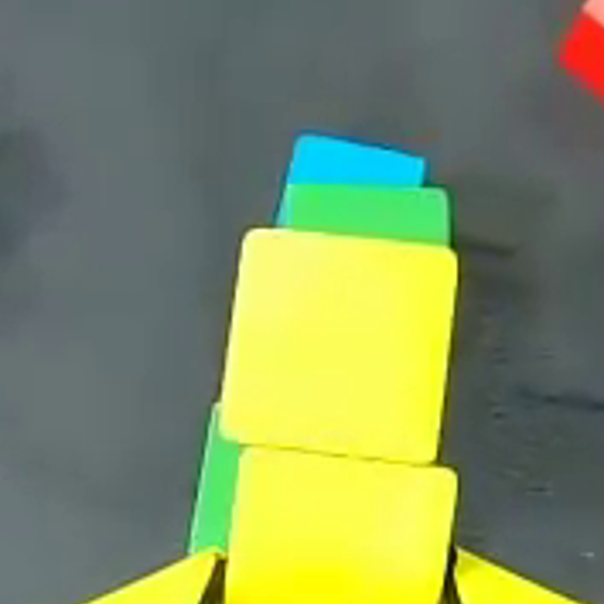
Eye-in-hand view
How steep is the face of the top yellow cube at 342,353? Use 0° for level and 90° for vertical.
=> 3 degrees
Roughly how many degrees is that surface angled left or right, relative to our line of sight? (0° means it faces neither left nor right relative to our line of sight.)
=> 3 degrees left
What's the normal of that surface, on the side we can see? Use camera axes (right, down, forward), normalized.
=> [-0.10, -0.10, -0.99]
